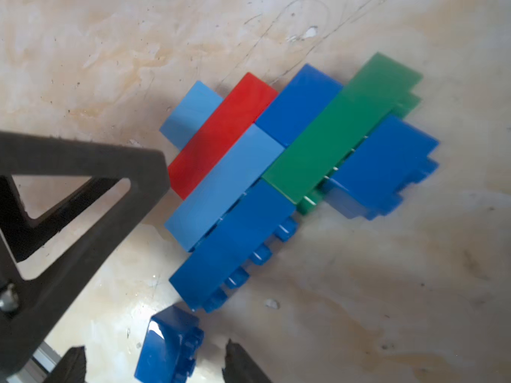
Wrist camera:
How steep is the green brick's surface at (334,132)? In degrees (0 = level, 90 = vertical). 1°
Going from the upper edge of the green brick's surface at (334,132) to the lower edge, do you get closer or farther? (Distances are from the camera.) closer
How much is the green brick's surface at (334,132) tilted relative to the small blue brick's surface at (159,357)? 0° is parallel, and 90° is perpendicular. 2°
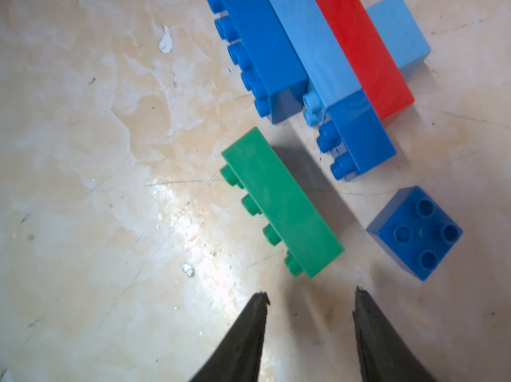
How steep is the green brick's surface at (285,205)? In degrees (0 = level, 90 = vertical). 3°
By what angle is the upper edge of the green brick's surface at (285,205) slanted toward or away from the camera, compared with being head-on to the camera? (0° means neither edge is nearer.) 2° away from the camera
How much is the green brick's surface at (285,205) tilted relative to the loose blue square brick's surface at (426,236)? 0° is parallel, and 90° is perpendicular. 6°
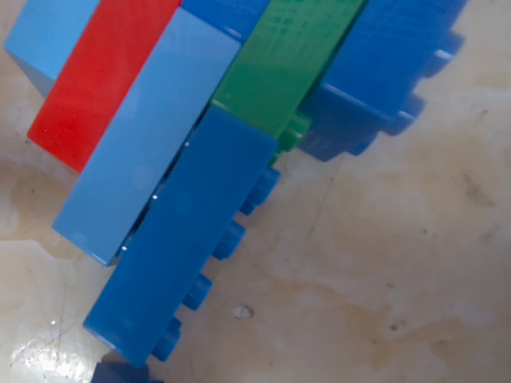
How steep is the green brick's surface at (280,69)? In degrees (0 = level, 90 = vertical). 1°
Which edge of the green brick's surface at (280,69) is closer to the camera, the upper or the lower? the lower edge
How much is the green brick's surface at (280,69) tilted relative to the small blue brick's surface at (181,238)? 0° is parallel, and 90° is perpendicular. 1°
